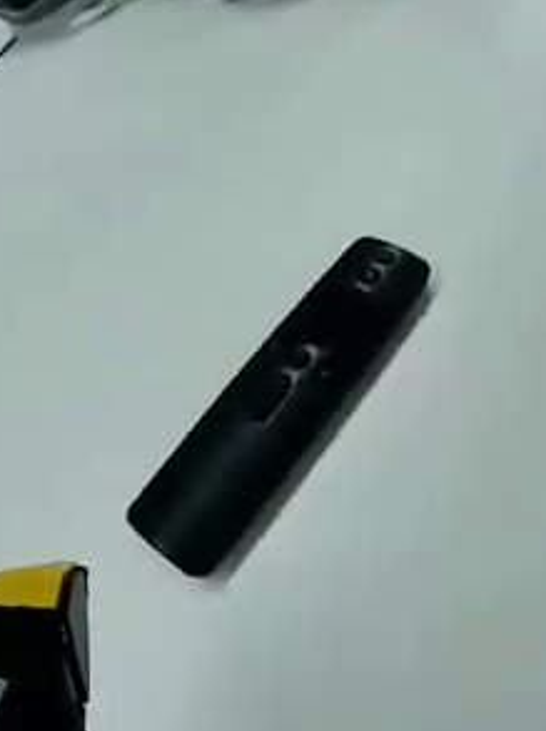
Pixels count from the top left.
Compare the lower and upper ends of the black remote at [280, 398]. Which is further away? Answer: the upper end
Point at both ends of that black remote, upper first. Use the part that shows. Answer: [410, 249] and [152, 546]
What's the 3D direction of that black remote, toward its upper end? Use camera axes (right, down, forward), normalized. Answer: [0.65, -0.71, 0.27]
